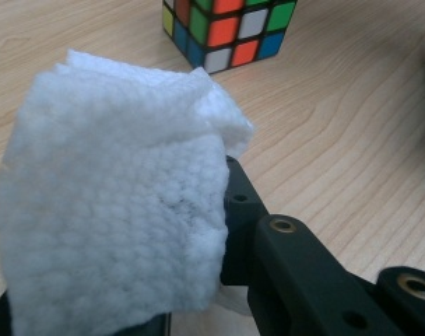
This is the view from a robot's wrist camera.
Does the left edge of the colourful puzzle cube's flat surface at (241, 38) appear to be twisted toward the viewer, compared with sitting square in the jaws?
yes
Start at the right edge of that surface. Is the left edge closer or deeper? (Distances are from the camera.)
closer
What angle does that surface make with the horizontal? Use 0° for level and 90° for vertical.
90 deg
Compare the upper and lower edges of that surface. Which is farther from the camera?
the lower edge
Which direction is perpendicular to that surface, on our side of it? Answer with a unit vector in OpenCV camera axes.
[0.47, 0.78, -0.41]
